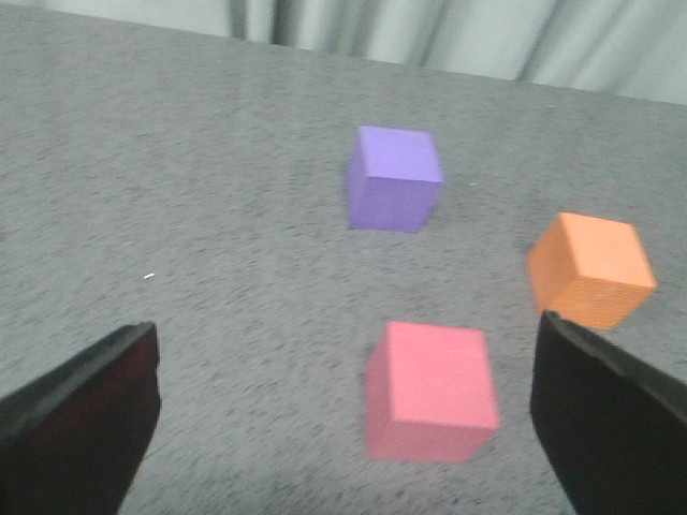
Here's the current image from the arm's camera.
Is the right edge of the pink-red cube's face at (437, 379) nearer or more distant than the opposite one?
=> More distant
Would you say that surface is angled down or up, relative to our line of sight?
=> Up
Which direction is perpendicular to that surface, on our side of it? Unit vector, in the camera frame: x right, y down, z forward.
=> [0.18, -0.61, -0.77]
